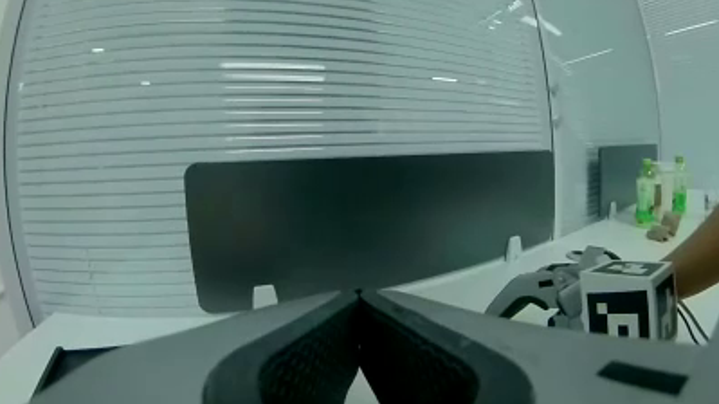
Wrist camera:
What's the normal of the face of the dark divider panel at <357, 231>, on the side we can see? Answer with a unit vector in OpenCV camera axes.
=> (0.34, 0.15, -0.93)
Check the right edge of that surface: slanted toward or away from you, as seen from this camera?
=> away from me
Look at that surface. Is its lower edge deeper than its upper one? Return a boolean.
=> true
